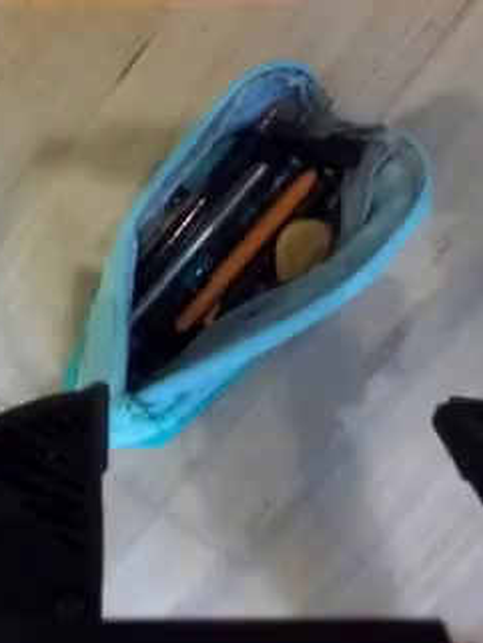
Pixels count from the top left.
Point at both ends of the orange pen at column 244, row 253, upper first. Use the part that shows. column 314, row 170 and column 178, row 330
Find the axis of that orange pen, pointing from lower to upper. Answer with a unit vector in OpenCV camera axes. [0.64, -0.76, 0.10]
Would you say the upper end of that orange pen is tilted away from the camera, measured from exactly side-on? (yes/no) yes
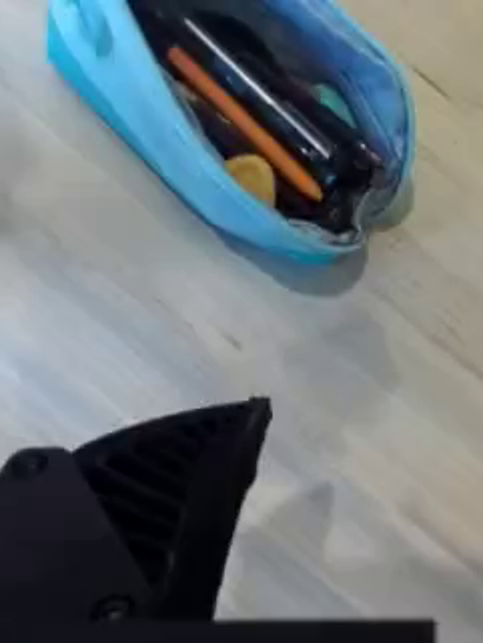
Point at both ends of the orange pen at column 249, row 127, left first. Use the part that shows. column 169, row 48 and column 321, row 199
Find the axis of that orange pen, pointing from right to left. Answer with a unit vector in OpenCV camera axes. [-0.70, -0.70, 0.12]
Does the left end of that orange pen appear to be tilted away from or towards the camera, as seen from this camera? away
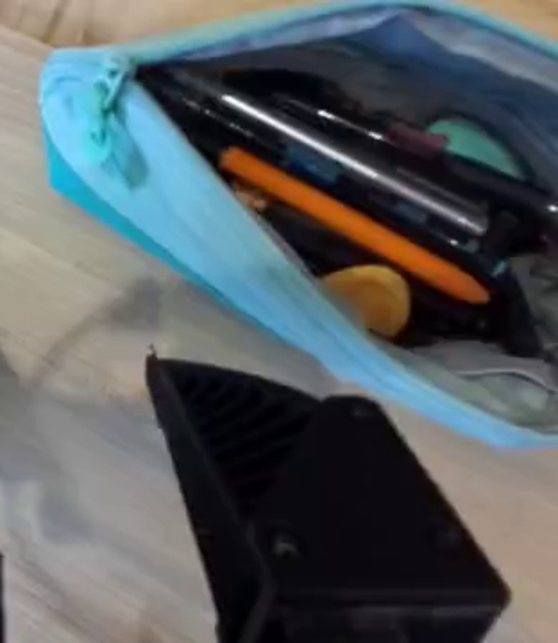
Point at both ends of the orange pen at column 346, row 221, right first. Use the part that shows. column 489, row 300 and column 221, row 153
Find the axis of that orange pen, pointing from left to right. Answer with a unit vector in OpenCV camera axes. [0.82, 0.52, 0.23]
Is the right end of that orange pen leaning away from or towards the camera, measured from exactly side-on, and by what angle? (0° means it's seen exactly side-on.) 14° away
